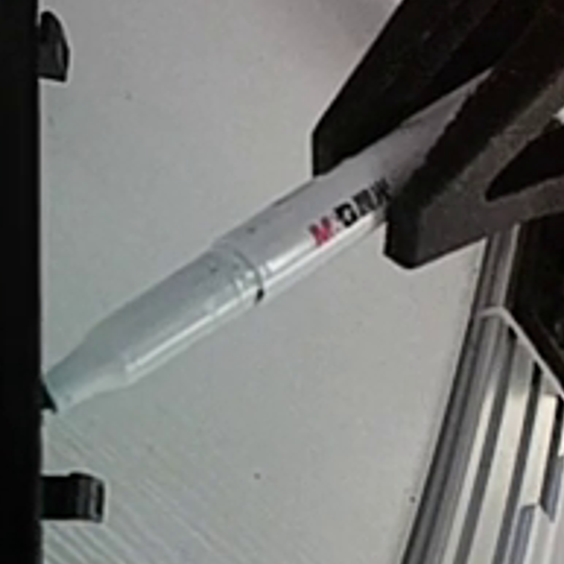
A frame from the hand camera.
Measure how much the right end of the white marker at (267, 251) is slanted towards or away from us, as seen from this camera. 33° away
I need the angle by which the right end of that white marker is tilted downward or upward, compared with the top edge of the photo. 36° up
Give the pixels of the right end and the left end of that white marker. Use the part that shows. (483, 95) and (50, 406)
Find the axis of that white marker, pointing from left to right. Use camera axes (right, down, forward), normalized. (0.70, -0.51, 0.50)
